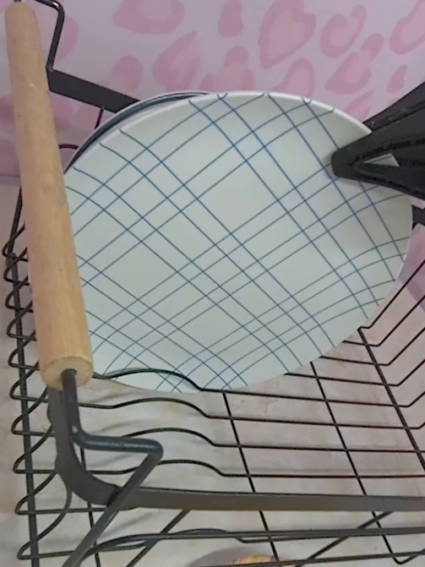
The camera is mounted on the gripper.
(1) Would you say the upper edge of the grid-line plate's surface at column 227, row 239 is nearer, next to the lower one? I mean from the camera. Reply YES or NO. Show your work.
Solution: Normal (right, down, forward): [0.15, 0.70, -0.69]
Result: YES
